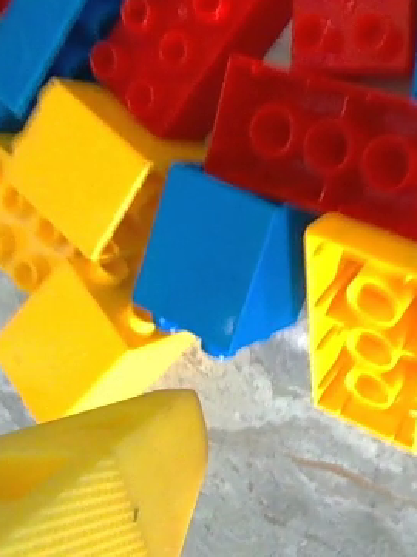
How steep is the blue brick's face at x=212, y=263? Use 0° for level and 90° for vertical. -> 2 degrees.
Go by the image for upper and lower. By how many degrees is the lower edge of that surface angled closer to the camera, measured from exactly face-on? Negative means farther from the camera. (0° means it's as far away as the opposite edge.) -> -10
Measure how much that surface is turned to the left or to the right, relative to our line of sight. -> Left by 36 degrees.
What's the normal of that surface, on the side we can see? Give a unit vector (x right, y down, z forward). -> [-0.58, 0.17, -0.80]
